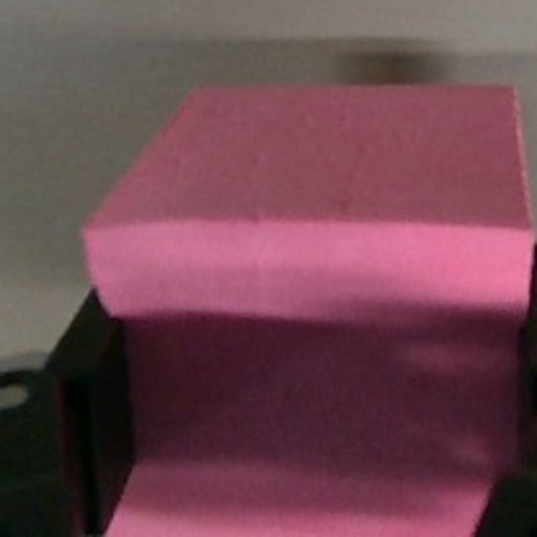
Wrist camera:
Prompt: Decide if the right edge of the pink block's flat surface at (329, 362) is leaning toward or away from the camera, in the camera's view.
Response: Toward.

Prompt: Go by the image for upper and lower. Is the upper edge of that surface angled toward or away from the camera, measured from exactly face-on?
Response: Toward.

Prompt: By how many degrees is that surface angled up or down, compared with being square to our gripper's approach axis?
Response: 5° down.

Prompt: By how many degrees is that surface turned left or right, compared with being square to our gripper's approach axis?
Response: 4° left.

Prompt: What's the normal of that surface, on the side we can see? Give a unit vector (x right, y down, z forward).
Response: x=-0.18, y=0.51, z=-0.84

